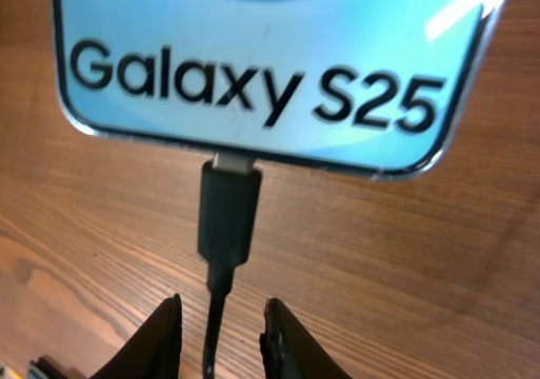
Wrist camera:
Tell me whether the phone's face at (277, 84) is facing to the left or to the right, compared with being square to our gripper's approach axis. Left.
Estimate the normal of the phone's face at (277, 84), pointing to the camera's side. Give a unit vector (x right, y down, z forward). (-0.08, 0.35, -0.93)
